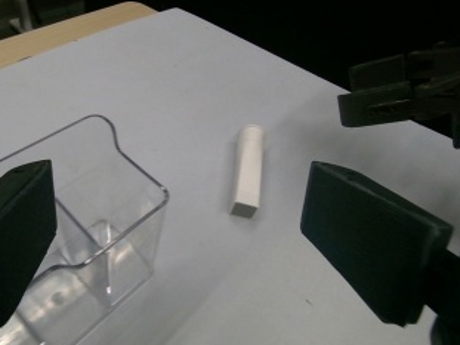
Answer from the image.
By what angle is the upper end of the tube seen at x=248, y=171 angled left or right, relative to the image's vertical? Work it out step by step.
Ends: upper x=251, y=124; lower x=246, y=217
Result: 3 degrees right
